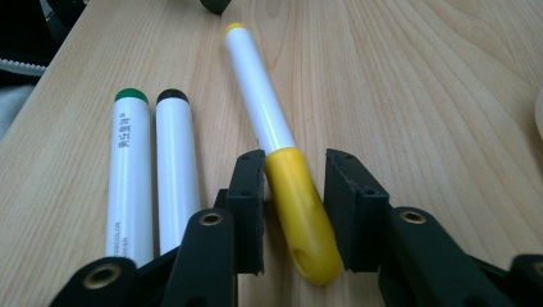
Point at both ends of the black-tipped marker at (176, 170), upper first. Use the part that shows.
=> (174, 89) and (178, 252)
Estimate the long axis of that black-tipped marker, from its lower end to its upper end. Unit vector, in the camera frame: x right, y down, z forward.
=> (-0.20, -0.83, 0.52)
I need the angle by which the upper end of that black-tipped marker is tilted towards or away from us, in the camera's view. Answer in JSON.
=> {"direction": "away", "degrees": 33}
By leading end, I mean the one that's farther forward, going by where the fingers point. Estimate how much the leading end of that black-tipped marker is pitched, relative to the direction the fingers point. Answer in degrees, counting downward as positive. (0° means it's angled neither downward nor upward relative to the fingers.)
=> -40
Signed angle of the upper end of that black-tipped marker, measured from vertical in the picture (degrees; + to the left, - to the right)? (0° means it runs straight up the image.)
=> 1
